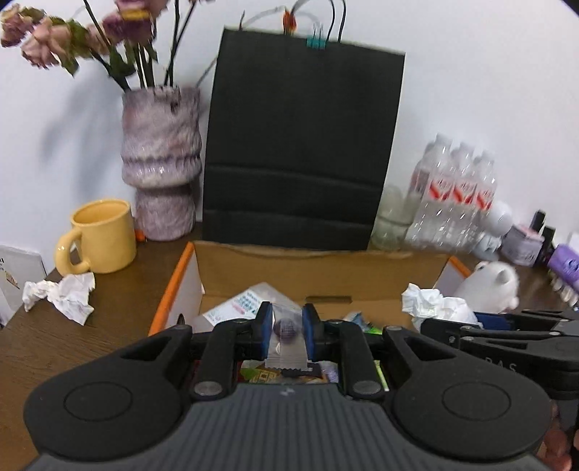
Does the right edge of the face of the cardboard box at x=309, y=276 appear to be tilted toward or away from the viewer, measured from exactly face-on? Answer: away
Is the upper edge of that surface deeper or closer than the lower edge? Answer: closer
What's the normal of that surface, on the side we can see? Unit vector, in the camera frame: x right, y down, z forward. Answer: (0.10, 0.45, -0.89)
